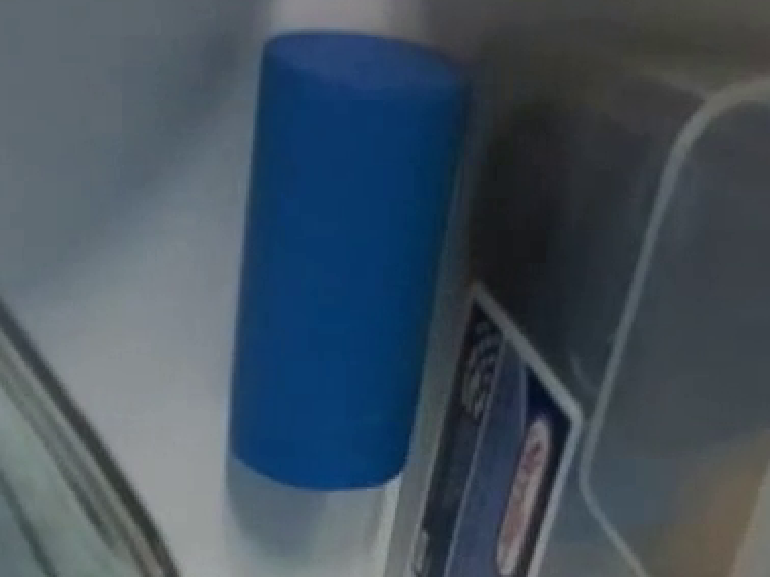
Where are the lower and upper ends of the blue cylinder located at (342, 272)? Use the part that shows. (319, 493) and (366, 33)
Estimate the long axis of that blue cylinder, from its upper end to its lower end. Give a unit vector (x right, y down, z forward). [-0.11, 0.92, 0.38]
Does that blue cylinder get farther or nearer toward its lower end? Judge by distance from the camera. Farther
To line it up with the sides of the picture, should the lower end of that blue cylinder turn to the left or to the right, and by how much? Turn it right by 6°
